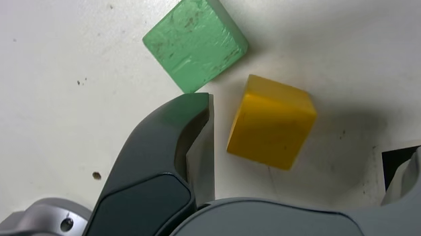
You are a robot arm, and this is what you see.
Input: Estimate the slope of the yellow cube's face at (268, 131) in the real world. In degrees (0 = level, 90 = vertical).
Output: 2 deg
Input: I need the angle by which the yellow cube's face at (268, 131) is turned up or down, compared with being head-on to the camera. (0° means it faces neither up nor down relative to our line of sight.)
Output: down by 25 deg
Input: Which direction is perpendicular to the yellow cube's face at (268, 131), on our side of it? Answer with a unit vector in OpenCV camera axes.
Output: (-0.18, 0.37, -0.91)
